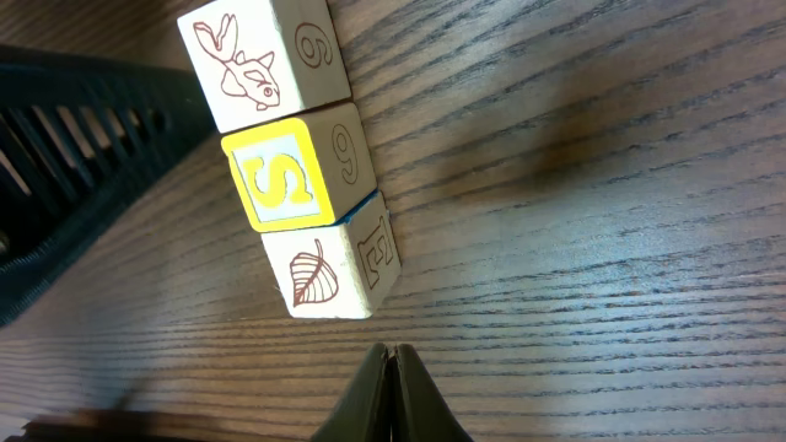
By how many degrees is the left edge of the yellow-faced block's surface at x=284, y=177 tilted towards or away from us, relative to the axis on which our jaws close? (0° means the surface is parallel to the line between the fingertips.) 18 deg away from us
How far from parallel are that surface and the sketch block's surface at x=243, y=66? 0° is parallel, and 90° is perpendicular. 2 deg
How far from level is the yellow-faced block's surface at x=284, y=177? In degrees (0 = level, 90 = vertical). 2 deg
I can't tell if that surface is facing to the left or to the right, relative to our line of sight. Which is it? to the left
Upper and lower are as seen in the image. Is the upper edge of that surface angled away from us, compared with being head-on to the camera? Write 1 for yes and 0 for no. 0
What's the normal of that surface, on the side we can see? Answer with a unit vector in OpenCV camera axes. x=-0.32, y=0.37, z=-0.87
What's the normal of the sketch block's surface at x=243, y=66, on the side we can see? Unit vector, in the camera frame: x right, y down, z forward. x=-0.29, y=0.38, z=-0.88
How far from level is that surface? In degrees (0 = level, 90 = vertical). 3 deg
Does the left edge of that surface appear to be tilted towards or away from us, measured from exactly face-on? away from us
